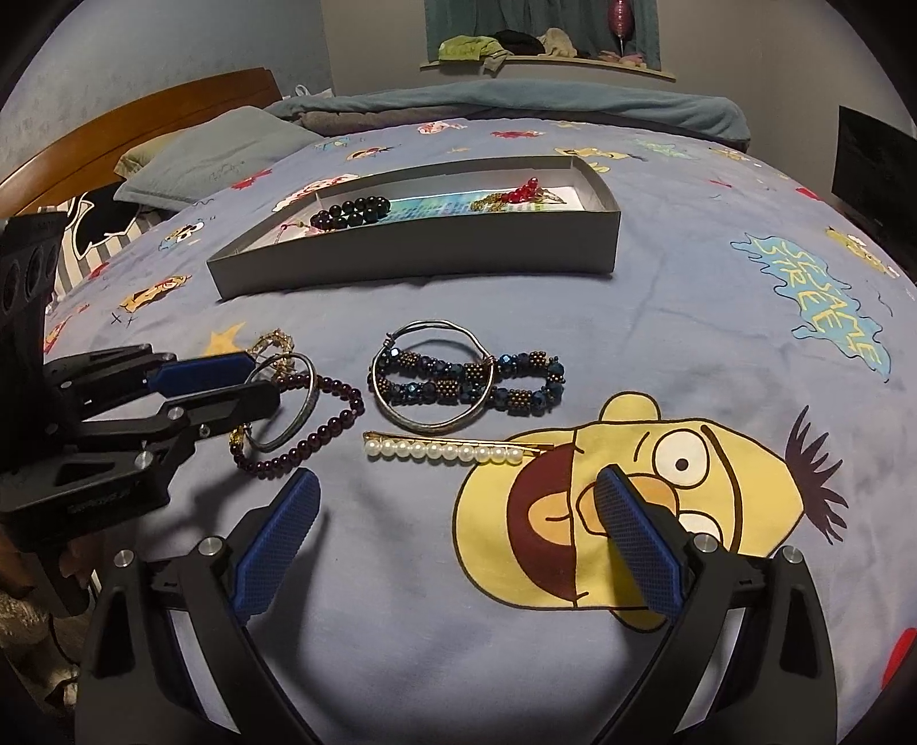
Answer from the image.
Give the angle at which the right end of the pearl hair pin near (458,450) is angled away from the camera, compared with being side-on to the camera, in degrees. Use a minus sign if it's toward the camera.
-7
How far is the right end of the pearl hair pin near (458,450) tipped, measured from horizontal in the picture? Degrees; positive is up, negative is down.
-3
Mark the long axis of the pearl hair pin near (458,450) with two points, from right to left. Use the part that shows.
(554,454) and (363,443)
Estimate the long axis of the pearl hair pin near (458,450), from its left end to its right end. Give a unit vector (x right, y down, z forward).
(0.99, 0.03, -0.13)
